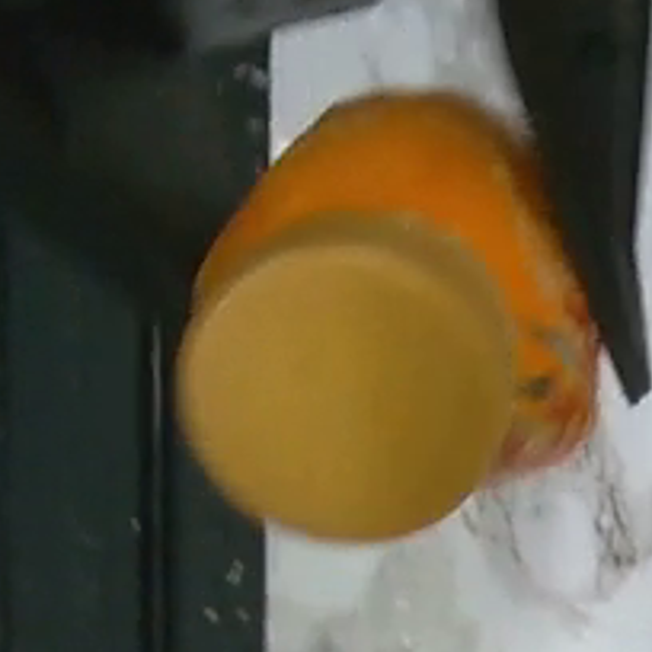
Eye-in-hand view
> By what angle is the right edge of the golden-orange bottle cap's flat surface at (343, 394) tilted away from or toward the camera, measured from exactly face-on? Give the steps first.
Normal (right, down, forward): [-0.10, 0.17, -0.98]
Result: toward the camera by 5°
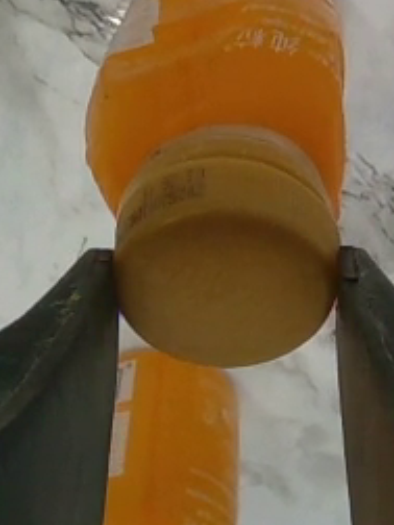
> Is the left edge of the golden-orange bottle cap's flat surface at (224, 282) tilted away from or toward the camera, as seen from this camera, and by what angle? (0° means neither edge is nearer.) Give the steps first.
Normal (right, down, forward): [-0.05, 0.53, -0.85]
Result: away from the camera by 1°
